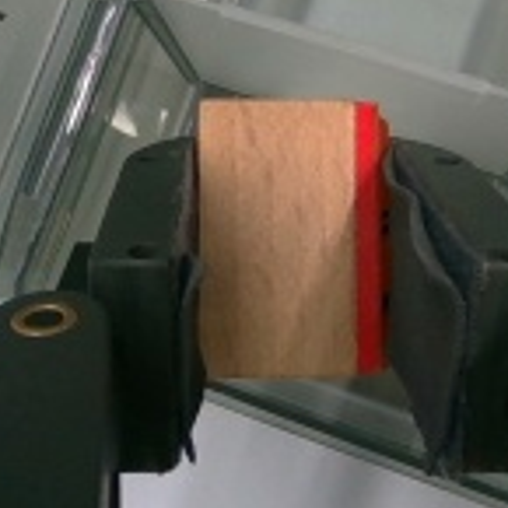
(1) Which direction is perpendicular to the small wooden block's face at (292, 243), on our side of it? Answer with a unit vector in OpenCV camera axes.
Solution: x=0.02, y=-0.03, z=-1.00
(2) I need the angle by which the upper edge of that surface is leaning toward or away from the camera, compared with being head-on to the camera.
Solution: 3° away
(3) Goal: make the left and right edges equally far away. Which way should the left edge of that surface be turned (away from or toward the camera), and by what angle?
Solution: Turn it 4° away from the camera
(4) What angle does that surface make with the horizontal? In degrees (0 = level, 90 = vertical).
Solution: 9°
